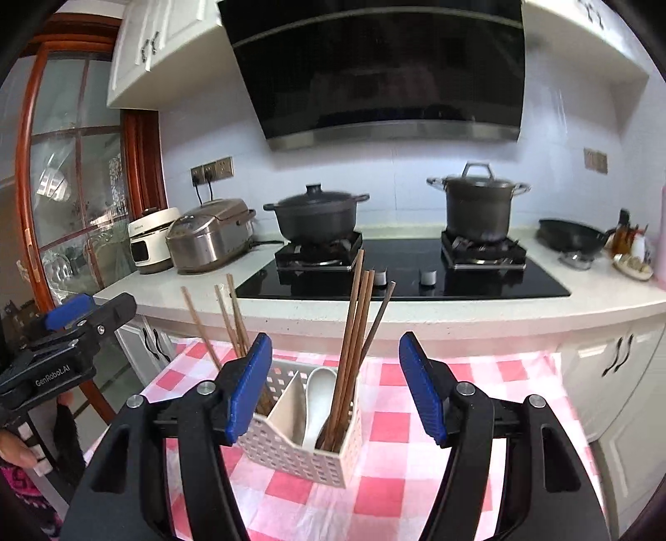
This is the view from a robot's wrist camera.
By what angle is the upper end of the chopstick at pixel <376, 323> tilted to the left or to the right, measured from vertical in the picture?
23 degrees right
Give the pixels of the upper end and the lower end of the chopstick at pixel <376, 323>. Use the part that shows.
<393, 281> and <358, 364>
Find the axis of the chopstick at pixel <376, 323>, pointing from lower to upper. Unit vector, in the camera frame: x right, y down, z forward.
(0.39, -0.92, 0.07)
